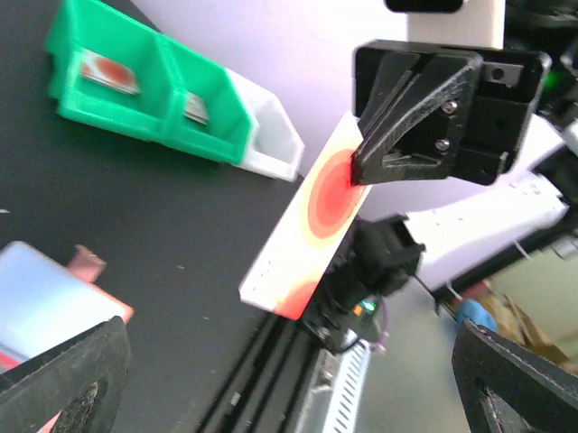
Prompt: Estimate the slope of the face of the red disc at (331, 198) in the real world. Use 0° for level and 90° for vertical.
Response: 54°

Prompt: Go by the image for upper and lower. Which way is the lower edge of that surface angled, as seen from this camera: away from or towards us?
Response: Away

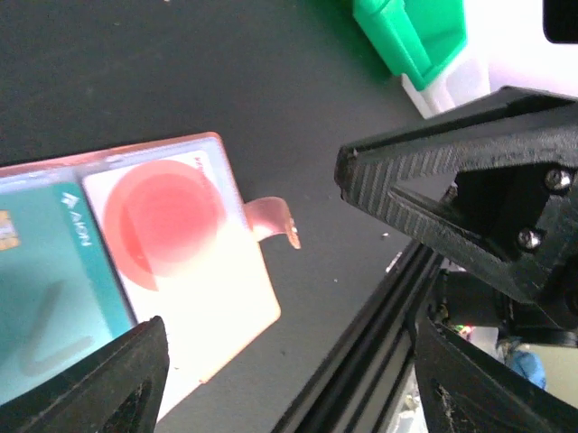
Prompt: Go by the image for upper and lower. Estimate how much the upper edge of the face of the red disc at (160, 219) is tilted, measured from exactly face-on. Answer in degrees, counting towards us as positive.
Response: -7

